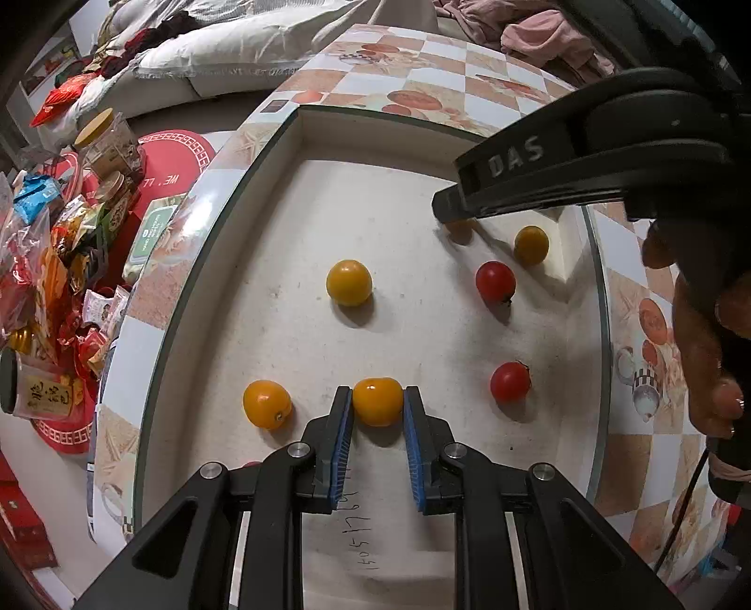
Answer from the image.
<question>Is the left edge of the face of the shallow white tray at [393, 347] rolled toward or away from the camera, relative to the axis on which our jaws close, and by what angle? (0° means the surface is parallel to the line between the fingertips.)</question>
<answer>Toward by 3 deg.</answer>
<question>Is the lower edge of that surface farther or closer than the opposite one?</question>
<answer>Closer.</answer>
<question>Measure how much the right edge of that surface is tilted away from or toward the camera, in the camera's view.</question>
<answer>Away by 7 deg.</answer>
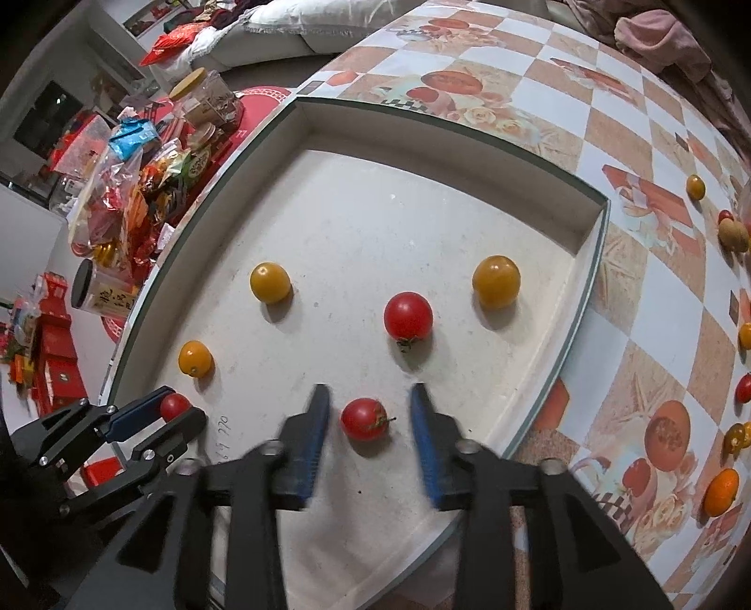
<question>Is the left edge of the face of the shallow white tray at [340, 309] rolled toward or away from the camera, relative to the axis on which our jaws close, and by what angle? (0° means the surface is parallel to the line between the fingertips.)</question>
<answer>Away by 13 deg.</answer>
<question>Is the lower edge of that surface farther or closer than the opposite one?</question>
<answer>Closer.</answer>
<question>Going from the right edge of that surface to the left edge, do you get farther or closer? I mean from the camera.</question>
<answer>Farther.</answer>
